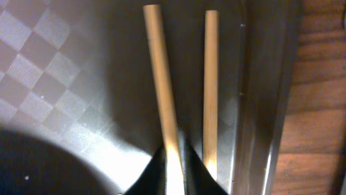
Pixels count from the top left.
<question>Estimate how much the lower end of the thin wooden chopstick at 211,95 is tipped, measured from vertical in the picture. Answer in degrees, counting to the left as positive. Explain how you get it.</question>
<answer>Ends: lower 209,179; upper 211,10
Result: 1</answer>
